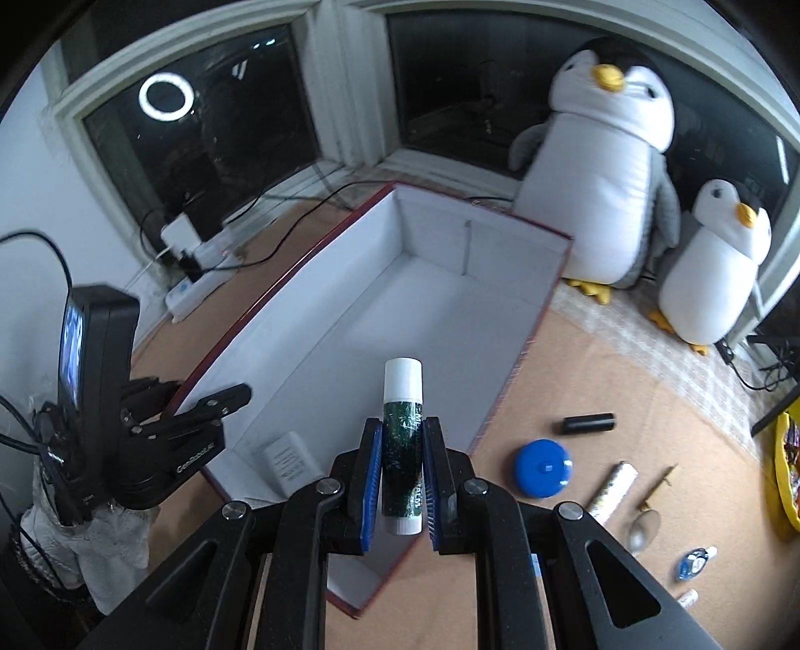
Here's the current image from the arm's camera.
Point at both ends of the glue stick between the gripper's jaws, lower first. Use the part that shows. x=399, y=535 and x=404, y=357
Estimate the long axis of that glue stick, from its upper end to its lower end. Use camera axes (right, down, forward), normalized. [-0.03, 0.92, -0.38]
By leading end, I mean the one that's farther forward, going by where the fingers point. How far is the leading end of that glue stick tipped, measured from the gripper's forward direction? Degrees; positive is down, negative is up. -57
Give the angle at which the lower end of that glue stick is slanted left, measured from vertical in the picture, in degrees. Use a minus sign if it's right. 2
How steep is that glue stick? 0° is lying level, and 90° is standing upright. 13 degrees
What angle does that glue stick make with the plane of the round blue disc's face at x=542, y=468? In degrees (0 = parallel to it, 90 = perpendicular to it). 11 degrees
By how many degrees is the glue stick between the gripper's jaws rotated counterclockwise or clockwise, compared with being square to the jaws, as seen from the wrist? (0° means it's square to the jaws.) 2 degrees clockwise
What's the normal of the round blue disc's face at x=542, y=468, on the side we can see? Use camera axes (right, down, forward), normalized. [-0.09, -0.54, -0.83]
